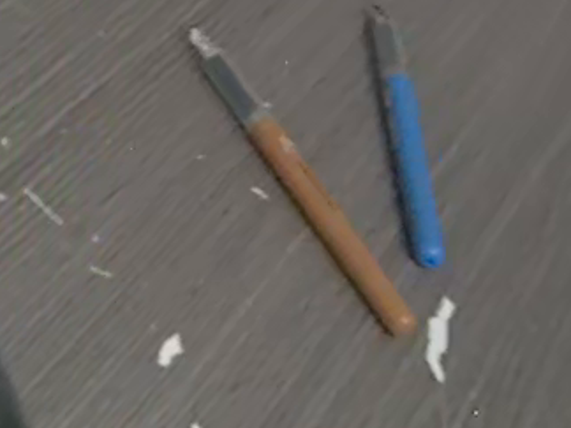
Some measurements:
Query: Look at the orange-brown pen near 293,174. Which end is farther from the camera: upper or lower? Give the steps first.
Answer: Ends: upper 189,31; lower 410,335
Axis, lower to upper (right, down, forward): (-0.57, -0.79, 0.22)
Result: the upper end
